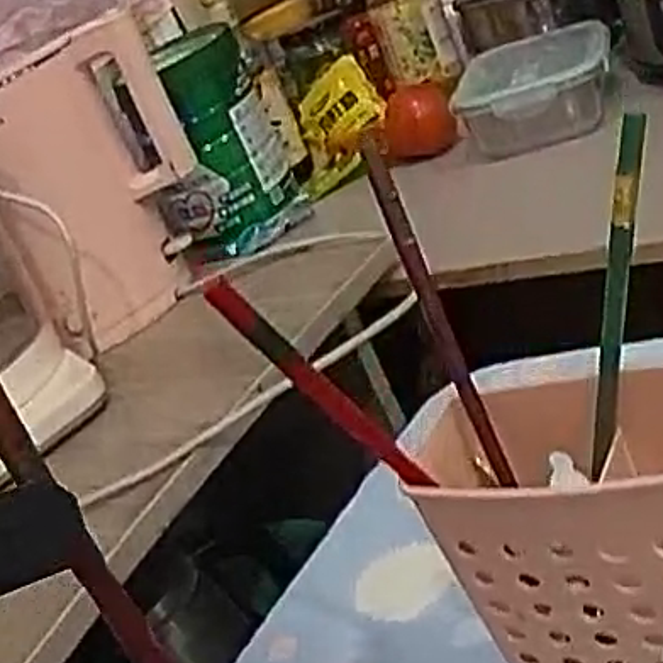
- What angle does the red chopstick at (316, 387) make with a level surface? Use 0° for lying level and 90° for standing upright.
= 71°
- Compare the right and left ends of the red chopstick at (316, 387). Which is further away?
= the right end
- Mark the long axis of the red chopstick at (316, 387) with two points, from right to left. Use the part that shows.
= (430, 490) and (206, 281)
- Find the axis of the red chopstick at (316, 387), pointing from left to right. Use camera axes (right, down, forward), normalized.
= x=0.63, y=0.61, z=0.47
